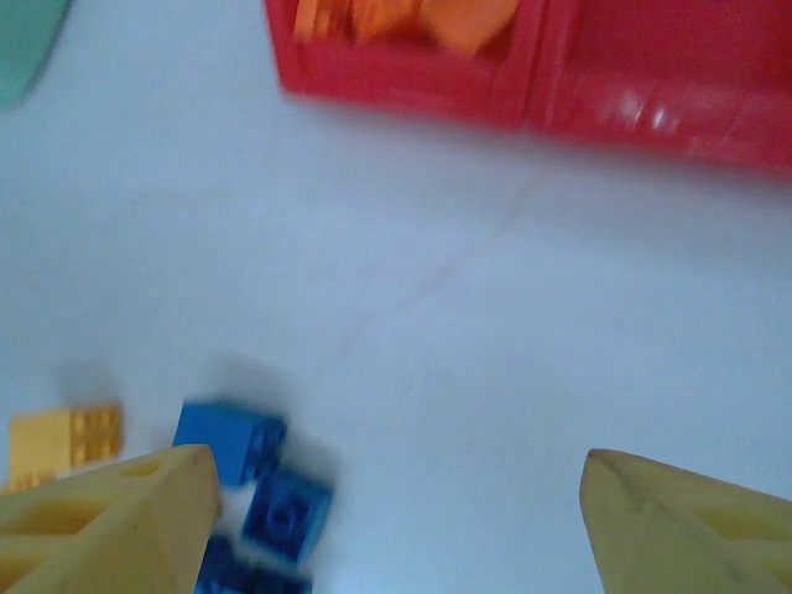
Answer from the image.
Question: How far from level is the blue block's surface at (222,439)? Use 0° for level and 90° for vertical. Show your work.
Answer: Normal (right, down, forward): (-0.22, -0.12, -0.97)
Up: (-0.23, -0.12, -0.97)
Result: 1 degree

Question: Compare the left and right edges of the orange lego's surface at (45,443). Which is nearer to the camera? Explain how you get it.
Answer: Normal (right, down, forward): (-0.21, -0.12, -0.97)
Result: right

